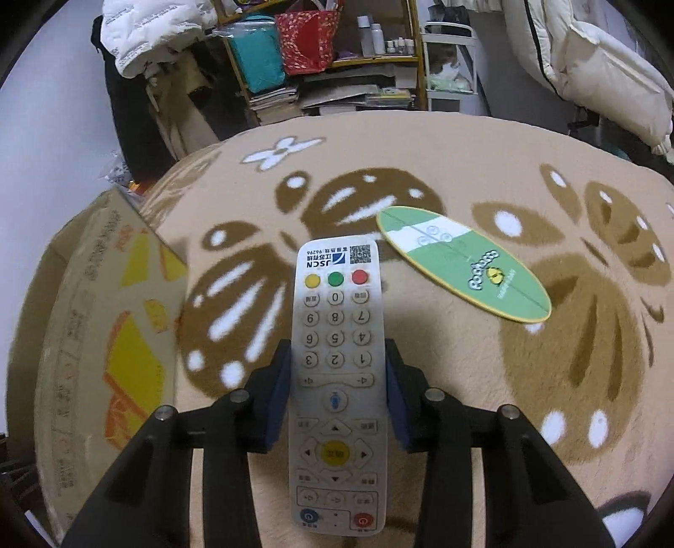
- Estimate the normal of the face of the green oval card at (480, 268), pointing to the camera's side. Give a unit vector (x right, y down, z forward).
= (-0.19, -0.54, -0.82)
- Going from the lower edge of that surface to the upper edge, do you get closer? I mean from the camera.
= no
